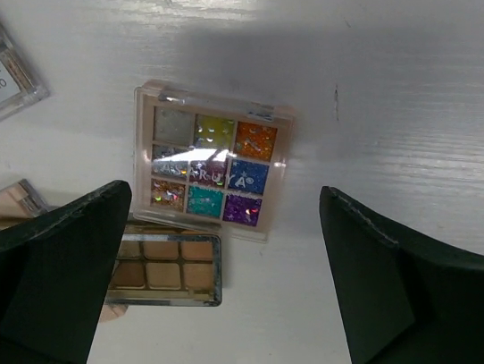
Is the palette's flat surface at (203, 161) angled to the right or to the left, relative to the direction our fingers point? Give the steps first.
Normal (right, down, forward): x=-0.13, y=0.51, z=-0.85
Fingers: x=0.00, y=-0.82, z=0.57
Result: to the left

